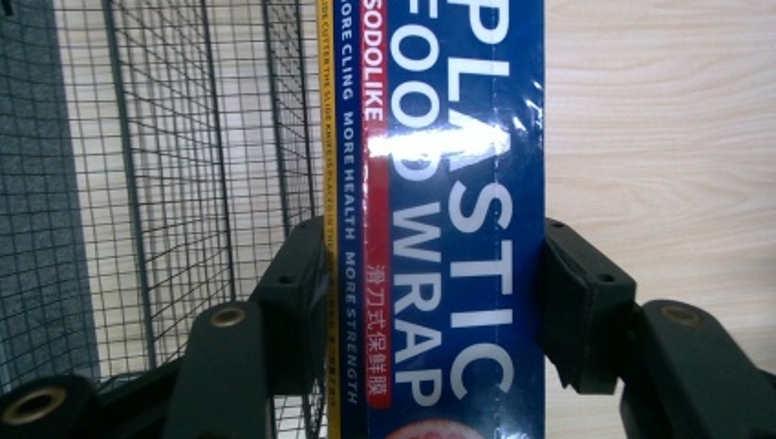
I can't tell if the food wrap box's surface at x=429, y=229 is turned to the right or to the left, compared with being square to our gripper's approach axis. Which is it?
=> to the right
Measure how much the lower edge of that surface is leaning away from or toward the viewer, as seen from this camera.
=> away from the viewer by 2°
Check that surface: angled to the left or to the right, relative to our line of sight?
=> to the right
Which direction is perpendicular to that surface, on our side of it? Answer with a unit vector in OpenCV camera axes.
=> (0.21, 0.01, -0.98)
